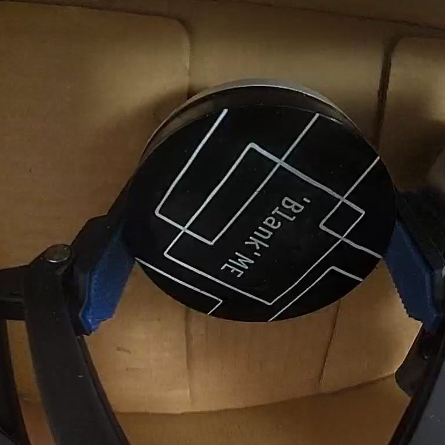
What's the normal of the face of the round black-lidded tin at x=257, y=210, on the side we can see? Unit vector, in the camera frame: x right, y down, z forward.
[-0.09, 0.60, -0.80]
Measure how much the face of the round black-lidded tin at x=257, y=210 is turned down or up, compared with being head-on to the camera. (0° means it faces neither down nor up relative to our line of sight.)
35 degrees down
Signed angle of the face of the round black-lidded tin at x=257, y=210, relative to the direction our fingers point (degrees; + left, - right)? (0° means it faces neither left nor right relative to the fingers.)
1
